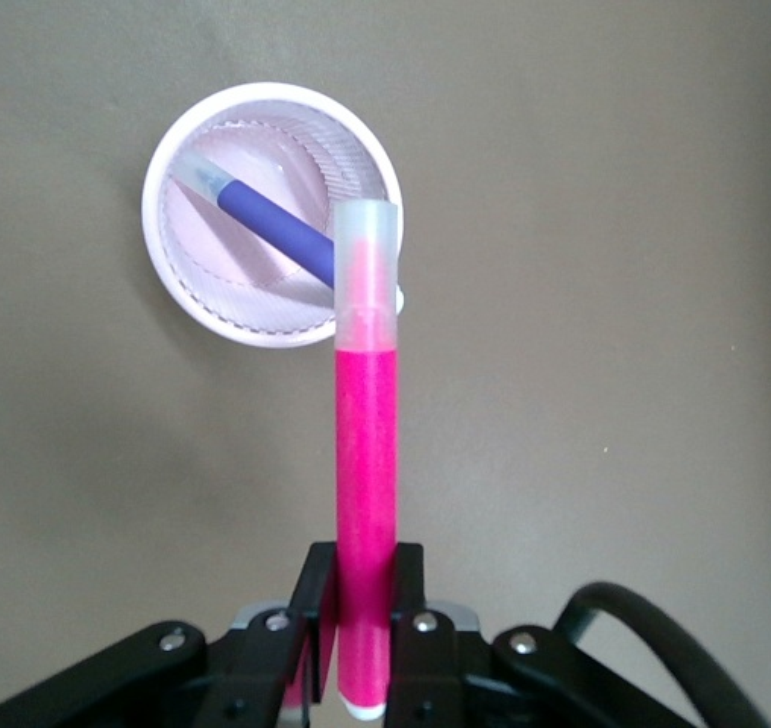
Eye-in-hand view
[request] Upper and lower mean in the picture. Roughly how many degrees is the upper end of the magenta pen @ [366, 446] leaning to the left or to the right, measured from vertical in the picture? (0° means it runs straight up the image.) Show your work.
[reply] Ends: upper [368, 200]; lower [365, 719]
Result: 0°
